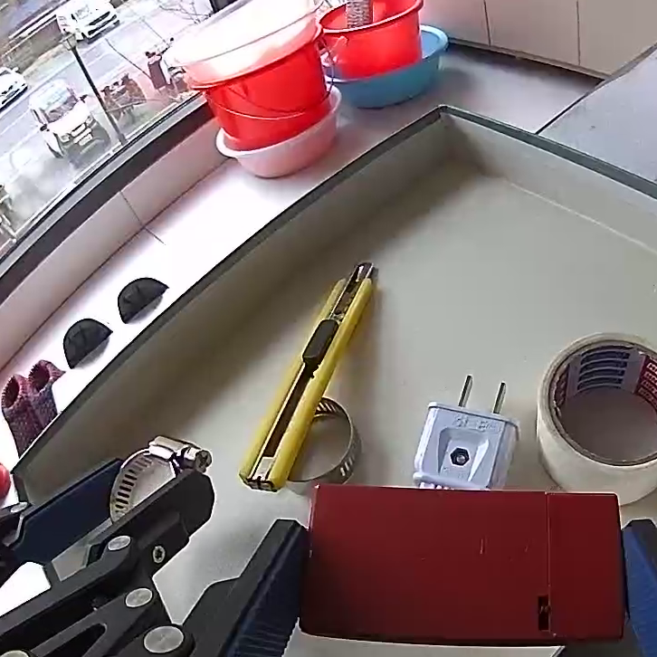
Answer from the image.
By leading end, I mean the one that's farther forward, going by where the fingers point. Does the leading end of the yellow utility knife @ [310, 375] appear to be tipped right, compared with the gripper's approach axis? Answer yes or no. yes
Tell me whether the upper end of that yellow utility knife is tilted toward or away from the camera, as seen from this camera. away from the camera
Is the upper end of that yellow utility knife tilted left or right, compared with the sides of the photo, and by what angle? right by 25°
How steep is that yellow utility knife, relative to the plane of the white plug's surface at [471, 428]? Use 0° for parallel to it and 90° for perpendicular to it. 18°
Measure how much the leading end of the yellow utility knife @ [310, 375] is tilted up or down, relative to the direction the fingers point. up by 33°
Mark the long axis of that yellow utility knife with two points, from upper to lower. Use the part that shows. [365, 261] and [259, 491]
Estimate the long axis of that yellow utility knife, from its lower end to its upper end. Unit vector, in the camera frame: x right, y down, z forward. x=0.33, y=-0.67, z=0.67
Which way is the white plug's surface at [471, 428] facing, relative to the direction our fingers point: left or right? left
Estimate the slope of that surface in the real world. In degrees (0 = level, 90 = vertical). 7°
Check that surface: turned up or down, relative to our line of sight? up
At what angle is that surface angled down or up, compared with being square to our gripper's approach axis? up by 40°
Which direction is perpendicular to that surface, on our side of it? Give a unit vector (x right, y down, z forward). x=-0.34, y=-0.50, z=-0.79
